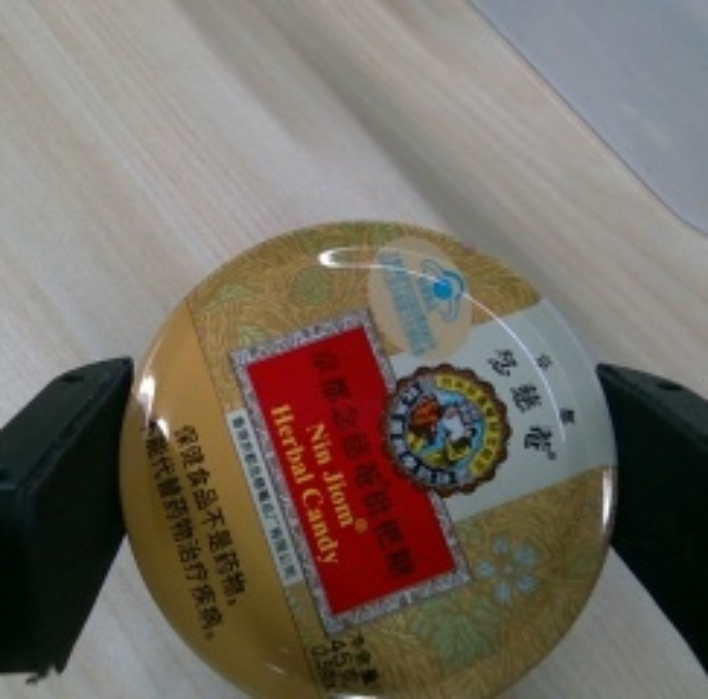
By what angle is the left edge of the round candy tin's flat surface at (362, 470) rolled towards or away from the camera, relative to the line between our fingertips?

0 degrees.

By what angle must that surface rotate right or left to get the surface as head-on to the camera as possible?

Turn it 7 degrees left.

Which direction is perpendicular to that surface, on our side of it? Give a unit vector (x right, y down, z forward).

[0.10, -0.20, -0.98]

